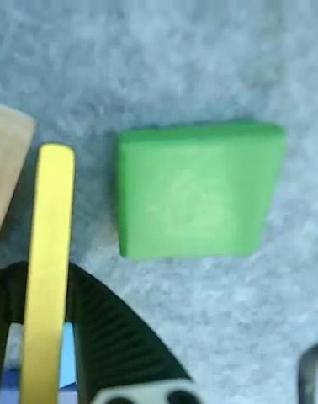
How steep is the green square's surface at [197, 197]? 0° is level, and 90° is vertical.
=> 2°
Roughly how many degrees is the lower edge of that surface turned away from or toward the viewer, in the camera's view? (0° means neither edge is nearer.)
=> 35° away from the viewer
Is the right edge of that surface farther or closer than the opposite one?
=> Farther
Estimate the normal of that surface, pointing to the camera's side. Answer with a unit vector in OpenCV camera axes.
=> x=0.12, y=0.57, z=-0.81
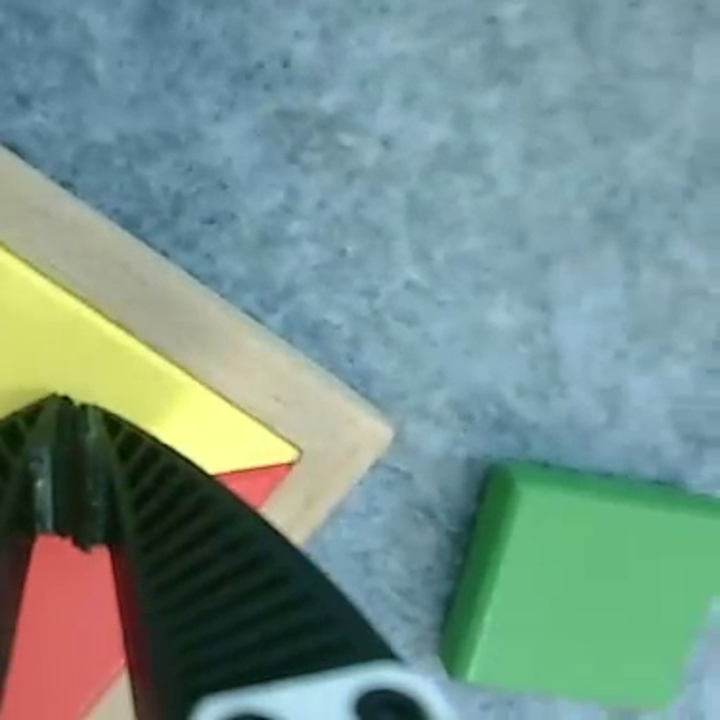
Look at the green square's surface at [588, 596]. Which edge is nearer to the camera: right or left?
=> The left edge
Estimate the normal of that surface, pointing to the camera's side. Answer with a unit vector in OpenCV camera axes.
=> x=0.23, y=0.34, z=-0.91
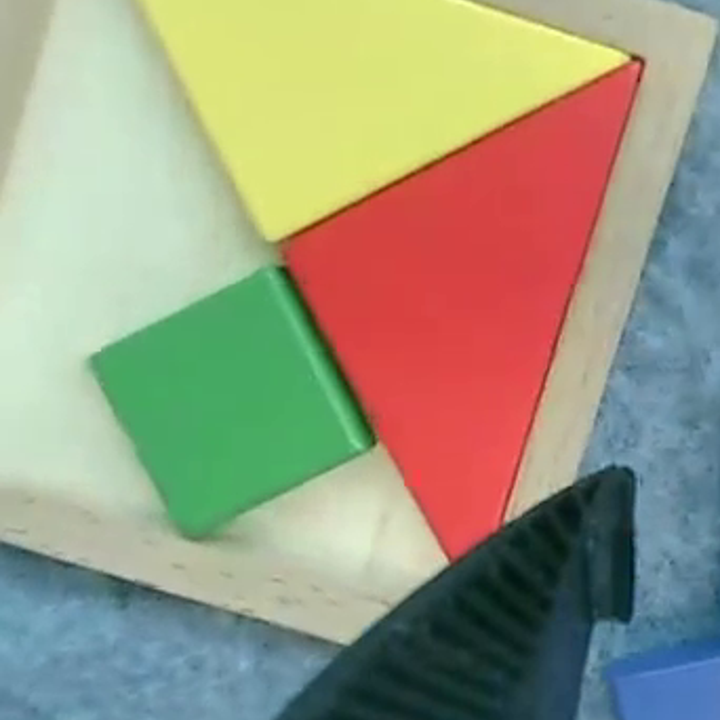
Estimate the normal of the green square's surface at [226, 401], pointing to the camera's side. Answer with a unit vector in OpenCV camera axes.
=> x=-0.32, y=0.09, z=-0.94
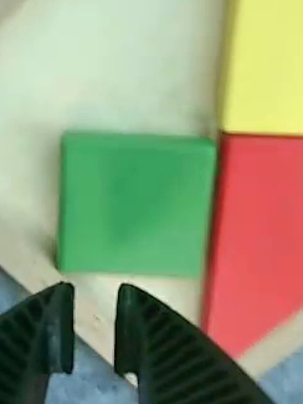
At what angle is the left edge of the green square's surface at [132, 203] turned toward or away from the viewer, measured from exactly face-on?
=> 1° toward the viewer
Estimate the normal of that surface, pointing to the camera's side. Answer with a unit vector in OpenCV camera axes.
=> x=0.05, y=0.35, z=-0.94
